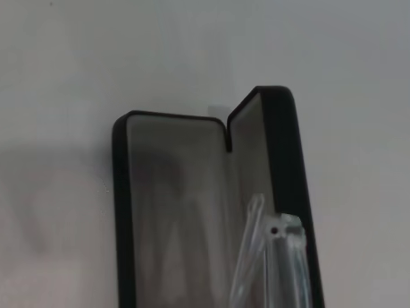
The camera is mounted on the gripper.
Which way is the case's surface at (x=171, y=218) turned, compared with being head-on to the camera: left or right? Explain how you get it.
Normal (right, down, forward): x=0.53, y=-0.15, z=-0.83
Result: Right.
